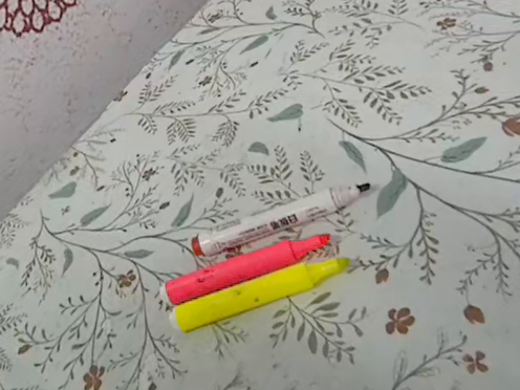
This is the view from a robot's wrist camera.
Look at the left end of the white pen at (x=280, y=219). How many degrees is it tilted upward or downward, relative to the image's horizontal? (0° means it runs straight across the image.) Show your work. Ends: left (x=193, y=251); right (x=369, y=186)
Result: downward by 20°
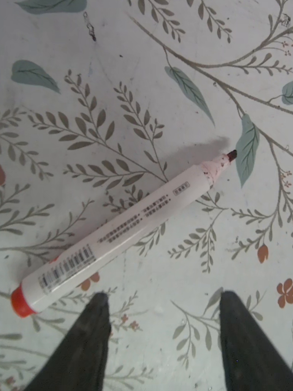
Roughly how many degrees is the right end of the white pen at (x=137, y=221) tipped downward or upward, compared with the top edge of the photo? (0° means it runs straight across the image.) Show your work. Ends: right (x=238, y=151); left (x=12, y=308)
Result: upward by 35°
